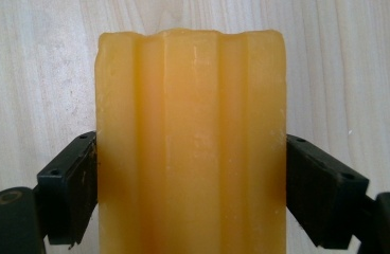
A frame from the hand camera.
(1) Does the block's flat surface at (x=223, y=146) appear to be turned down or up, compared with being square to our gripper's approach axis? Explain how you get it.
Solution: Normal (right, down, forward): [0.20, 0.04, -0.98]
Fingers: [-0.13, -0.31, 0.94]
Result: Up.
